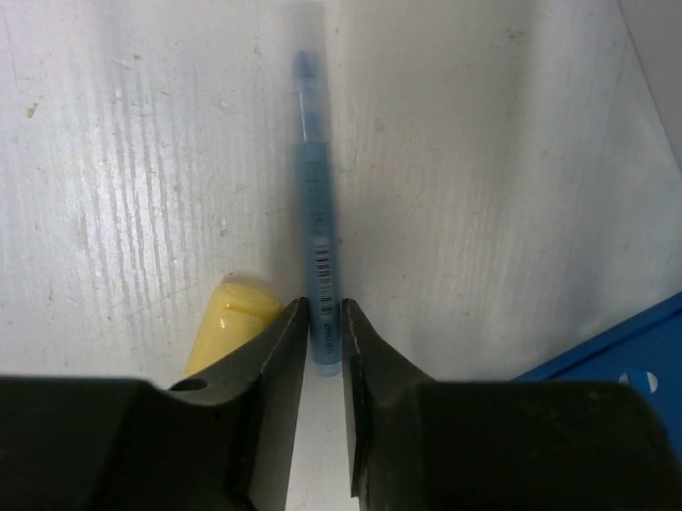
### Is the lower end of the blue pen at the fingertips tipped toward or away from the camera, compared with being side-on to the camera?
away from the camera

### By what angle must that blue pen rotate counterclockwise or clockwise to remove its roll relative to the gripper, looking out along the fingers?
turn it 5° clockwise

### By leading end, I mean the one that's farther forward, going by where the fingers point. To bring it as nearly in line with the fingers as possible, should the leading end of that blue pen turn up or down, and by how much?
turn it 55° down

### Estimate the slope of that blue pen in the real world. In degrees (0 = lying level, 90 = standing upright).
2°

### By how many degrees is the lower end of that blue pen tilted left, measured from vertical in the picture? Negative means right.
-5

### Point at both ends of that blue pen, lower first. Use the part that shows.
column 330, row 375 and column 304, row 51

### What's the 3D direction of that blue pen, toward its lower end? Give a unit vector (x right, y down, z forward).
[0.06, 0.97, 0.25]

